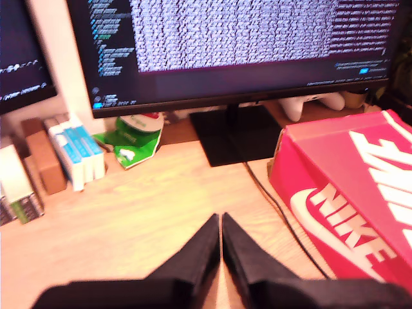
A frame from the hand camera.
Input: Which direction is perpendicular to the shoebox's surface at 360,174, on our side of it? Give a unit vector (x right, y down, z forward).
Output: (0.03, -0.78, -0.63)
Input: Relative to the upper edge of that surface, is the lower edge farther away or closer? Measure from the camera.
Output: closer
